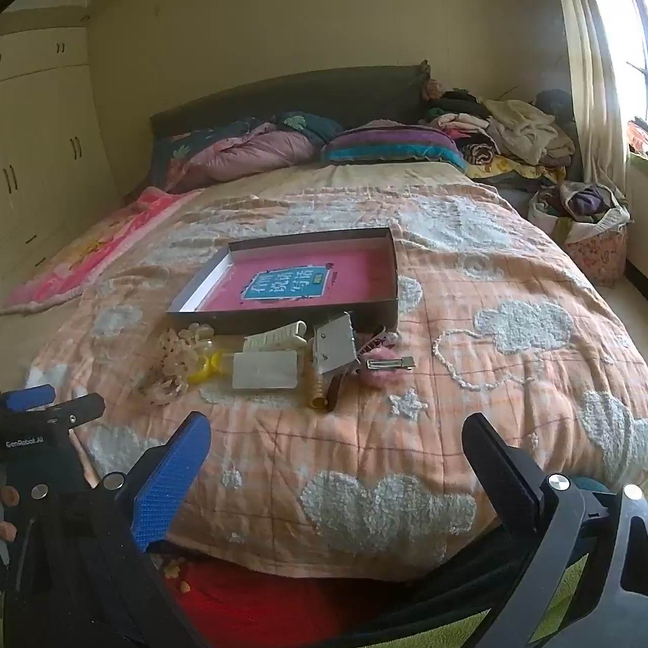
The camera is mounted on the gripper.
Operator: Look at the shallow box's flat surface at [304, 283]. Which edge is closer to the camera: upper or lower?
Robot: The lower edge.
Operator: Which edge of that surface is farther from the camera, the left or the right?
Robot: The left edge.
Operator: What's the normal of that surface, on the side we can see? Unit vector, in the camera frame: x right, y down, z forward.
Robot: [-0.15, -0.78, -0.61]
